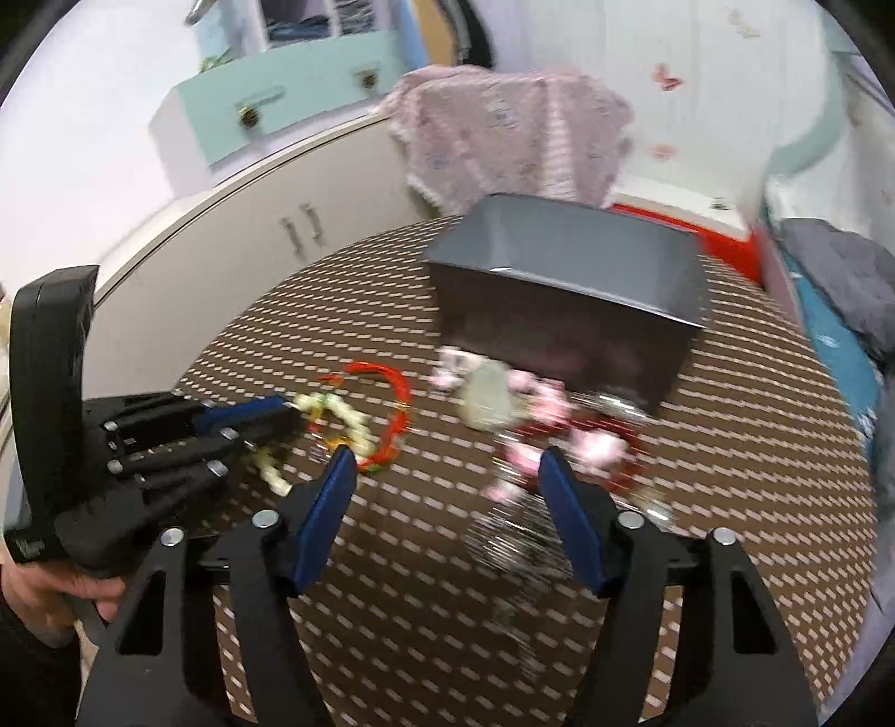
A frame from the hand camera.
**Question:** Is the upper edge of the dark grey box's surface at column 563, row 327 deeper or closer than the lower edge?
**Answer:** Closer

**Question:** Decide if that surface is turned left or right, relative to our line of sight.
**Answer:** Left

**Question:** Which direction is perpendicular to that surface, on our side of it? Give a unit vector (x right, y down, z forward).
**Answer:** (-0.52, 0.67, -0.54)

